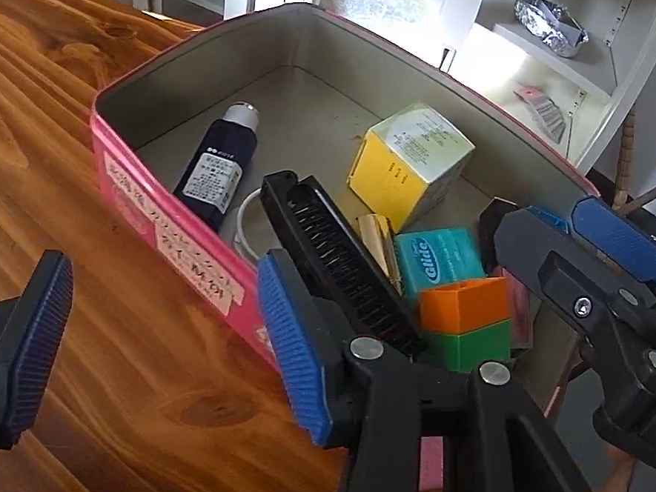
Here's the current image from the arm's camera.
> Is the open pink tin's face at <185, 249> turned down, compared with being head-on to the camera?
Yes
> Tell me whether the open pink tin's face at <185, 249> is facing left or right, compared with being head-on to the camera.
Left
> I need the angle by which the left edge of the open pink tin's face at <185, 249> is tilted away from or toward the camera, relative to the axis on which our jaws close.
51° away from the camera
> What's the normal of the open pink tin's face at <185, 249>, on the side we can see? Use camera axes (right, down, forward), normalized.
x=-0.60, y=0.59, z=-0.54
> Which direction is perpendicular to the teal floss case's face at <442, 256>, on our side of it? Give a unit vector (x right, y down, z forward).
x=0.27, y=-0.53, z=-0.80
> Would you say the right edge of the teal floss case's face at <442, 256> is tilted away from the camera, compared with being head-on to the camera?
Yes
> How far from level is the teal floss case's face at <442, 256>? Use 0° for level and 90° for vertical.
0°
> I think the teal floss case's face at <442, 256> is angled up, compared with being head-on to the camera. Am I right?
Yes
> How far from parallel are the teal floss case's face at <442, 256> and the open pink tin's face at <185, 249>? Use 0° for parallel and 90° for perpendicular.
88°
